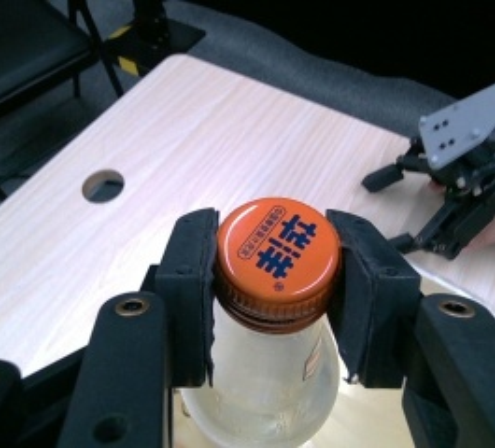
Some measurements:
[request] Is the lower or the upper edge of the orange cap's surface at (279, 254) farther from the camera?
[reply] the upper edge
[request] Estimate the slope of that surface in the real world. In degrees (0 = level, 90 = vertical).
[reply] 5 degrees
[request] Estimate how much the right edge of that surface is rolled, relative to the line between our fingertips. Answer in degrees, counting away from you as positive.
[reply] -1
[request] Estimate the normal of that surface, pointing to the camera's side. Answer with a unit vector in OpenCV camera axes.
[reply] x=0.00, y=-0.62, z=-0.78
